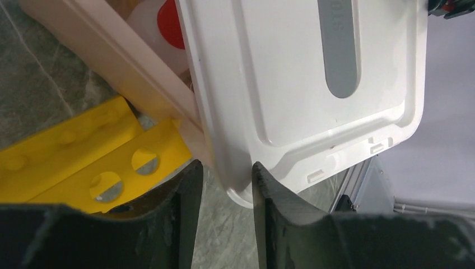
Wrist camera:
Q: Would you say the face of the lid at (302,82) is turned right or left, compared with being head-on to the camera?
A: Right
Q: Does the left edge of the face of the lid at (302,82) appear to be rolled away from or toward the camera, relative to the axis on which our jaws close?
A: Toward
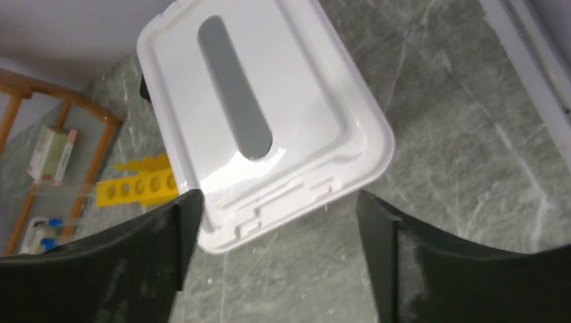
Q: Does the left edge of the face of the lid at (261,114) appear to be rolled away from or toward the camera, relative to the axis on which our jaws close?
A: Away
